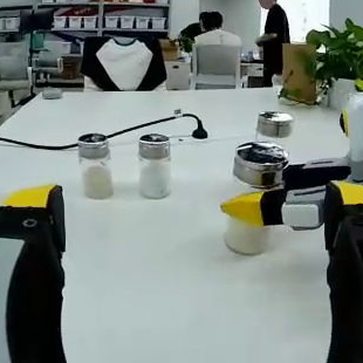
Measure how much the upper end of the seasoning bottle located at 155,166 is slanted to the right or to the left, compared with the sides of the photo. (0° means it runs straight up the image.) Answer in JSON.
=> {"direction": "left", "degrees": 3}
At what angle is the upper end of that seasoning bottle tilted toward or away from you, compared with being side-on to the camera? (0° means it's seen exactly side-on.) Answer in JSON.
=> {"direction": "toward", "degrees": 27}
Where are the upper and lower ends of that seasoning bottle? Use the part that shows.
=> 153,134 and 157,198
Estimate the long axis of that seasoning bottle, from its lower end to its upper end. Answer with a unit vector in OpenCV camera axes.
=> [-0.01, -0.86, -0.51]
